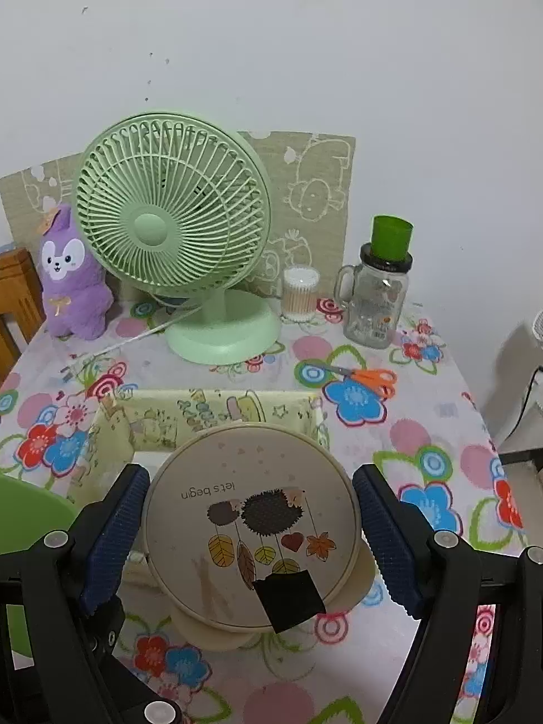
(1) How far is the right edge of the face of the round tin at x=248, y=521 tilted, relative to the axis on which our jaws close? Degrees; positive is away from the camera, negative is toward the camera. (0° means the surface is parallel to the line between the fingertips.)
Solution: -1
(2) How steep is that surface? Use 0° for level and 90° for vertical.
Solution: 14°
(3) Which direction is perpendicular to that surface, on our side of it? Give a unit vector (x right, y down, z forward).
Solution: [0.03, -0.56, -0.83]
